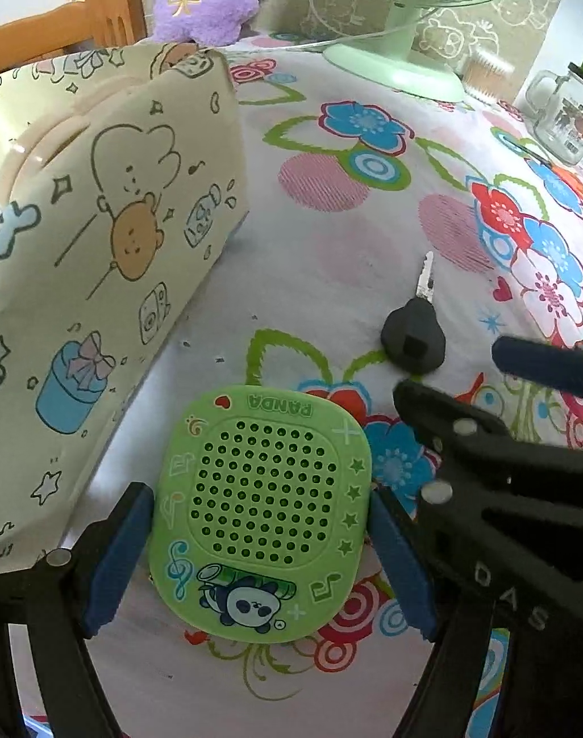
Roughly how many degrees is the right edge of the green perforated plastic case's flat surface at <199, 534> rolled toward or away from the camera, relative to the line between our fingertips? 3° toward the camera.
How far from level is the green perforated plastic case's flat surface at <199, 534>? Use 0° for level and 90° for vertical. 5°.
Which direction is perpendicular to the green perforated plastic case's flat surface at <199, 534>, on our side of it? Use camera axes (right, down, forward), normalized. (0.05, -0.41, -0.91)
